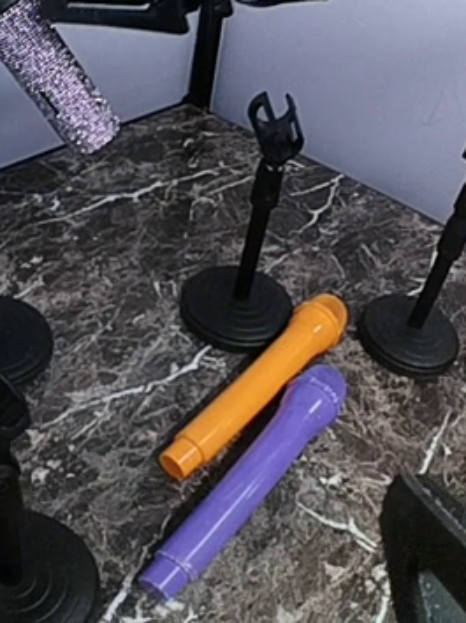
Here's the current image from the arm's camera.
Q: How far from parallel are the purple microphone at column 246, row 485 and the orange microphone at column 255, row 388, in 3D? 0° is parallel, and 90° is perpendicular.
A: 4 degrees.
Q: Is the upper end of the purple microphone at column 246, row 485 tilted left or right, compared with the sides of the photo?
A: Right.
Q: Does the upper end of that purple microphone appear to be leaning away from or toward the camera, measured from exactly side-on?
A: Away.
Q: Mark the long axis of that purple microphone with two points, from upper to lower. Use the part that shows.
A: column 335, row 369 and column 149, row 594
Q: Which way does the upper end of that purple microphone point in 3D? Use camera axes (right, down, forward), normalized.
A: x=0.55, y=-0.54, z=0.64
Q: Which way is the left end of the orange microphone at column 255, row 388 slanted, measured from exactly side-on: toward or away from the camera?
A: Toward.
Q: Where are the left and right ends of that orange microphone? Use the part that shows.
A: column 166, row 471 and column 340, row 300
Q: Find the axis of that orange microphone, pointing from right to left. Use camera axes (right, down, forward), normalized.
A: x=-0.60, y=0.51, z=-0.61
